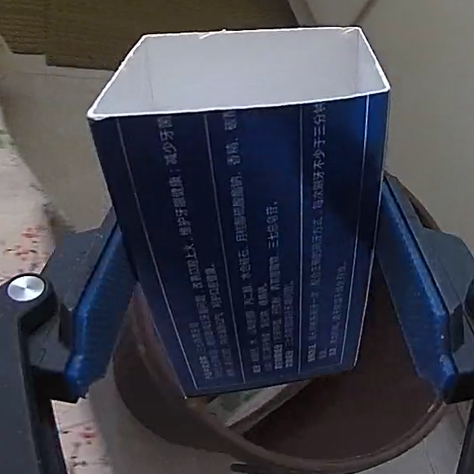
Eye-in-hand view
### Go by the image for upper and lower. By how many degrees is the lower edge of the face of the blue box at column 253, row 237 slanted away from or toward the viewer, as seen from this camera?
35° away.

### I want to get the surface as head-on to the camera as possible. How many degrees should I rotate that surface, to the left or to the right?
Turn it 11° left.

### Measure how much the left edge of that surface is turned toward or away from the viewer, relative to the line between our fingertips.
9° toward.

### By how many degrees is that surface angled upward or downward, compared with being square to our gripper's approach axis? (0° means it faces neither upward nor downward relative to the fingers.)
1° down.

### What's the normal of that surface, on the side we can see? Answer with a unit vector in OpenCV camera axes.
(0.13, 0.57, -0.81)

